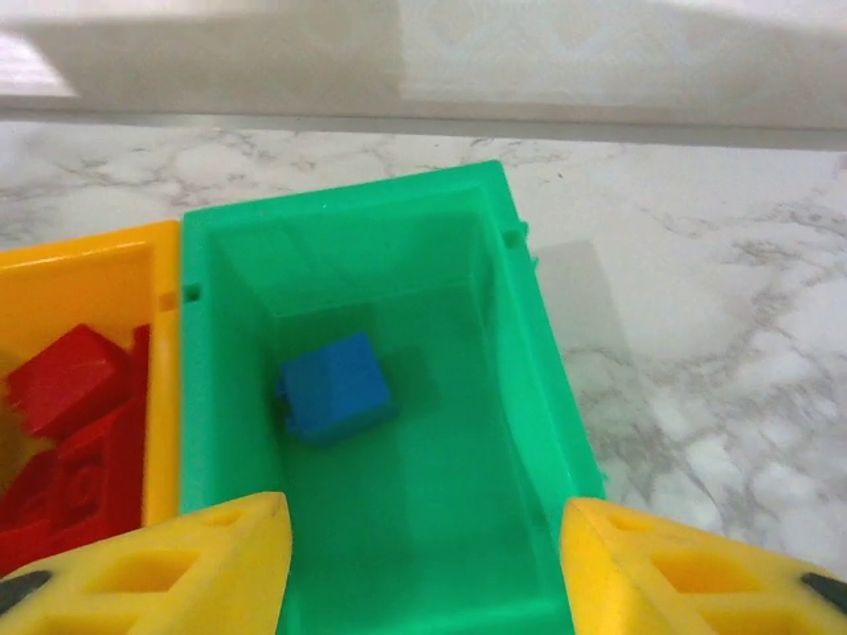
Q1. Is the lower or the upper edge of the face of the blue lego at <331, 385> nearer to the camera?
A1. lower

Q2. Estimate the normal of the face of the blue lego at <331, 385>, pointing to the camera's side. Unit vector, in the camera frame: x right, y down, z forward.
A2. [-0.06, -0.37, -0.93]

